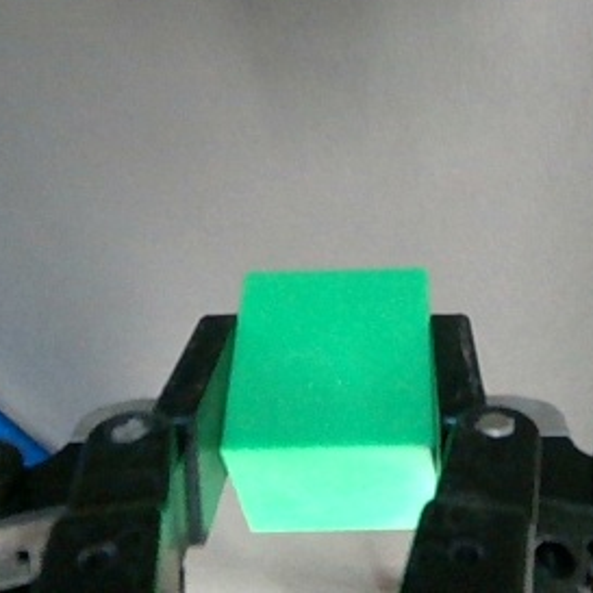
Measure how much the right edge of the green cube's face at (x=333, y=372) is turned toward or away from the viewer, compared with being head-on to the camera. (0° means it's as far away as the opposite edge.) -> toward the viewer by 6°
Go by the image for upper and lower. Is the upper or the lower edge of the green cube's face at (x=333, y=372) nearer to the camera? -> the lower edge
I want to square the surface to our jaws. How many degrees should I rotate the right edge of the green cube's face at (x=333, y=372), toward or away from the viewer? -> turn it away from the viewer by 1°
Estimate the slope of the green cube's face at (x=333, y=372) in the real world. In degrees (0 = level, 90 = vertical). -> 82°
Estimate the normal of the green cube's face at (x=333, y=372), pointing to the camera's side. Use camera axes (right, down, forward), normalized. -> (-0.12, -0.61, -0.79)
